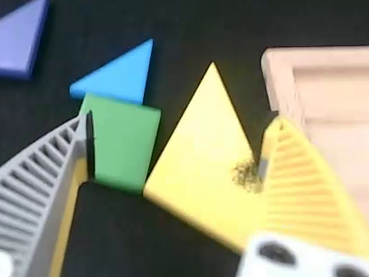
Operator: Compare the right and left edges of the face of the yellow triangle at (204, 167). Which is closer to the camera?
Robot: left
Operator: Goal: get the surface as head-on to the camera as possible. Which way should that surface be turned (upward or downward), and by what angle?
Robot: turn it down by 15 deg
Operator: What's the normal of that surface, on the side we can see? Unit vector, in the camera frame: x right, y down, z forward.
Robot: [0.18, -0.32, -0.93]
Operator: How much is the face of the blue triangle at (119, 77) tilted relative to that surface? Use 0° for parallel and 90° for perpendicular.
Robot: 1 deg
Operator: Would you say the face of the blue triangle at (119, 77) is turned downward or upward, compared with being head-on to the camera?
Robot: up
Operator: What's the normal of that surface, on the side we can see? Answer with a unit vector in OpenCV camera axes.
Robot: [0.17, -0.32, -0.93]
